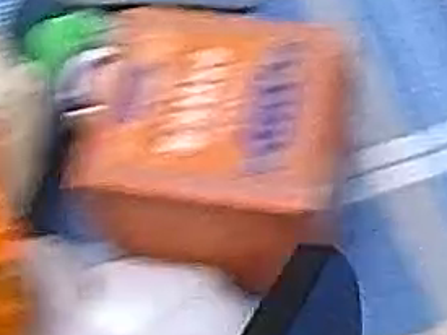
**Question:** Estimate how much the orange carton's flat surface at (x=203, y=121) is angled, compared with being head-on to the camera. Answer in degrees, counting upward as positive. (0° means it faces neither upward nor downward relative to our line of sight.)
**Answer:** 33

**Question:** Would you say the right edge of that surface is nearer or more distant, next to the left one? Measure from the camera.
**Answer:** Nearer

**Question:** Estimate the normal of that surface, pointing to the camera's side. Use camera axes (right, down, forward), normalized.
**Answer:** [-0.13, -0.50, -0.86]

